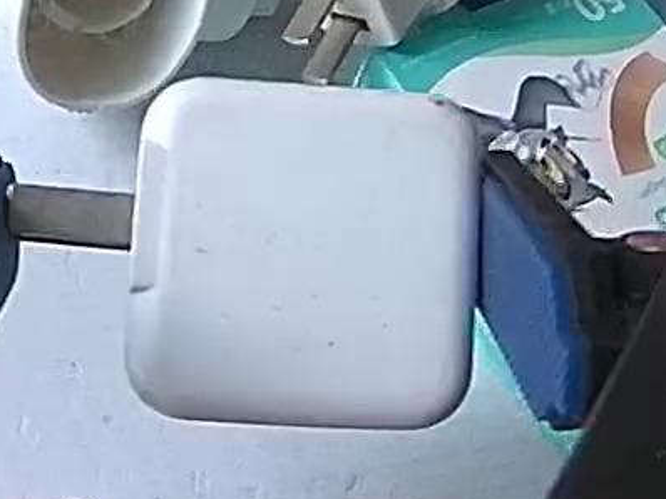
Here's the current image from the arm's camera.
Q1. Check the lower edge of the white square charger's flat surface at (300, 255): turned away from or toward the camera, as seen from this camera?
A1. toward the camera

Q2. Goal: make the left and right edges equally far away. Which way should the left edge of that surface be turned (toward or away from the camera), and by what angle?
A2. turn it away from the camera by 1 deg

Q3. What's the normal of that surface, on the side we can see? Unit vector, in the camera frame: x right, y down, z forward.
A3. [0.04, -0.15, -0.99]

